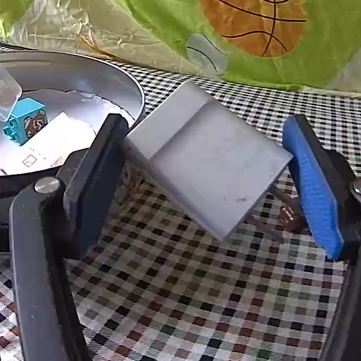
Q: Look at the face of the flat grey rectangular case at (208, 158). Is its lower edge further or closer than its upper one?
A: Closer.
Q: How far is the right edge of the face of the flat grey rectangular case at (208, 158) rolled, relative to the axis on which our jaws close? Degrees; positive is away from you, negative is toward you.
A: -4
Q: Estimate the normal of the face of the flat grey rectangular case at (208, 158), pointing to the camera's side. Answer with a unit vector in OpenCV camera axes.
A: [-0.13, -0.19, -0.97]
